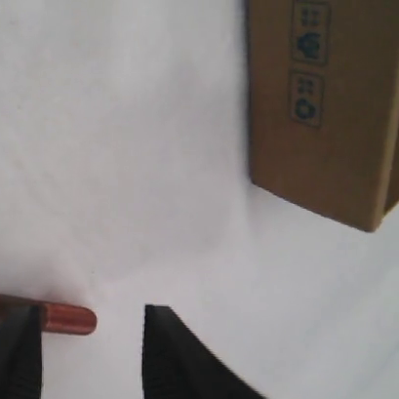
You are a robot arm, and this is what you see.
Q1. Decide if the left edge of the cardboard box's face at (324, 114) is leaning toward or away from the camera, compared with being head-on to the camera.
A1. away

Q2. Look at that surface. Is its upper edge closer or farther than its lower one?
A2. closer

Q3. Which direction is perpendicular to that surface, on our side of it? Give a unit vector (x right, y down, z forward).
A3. x=-0.68, y=0.45, z=-0.58

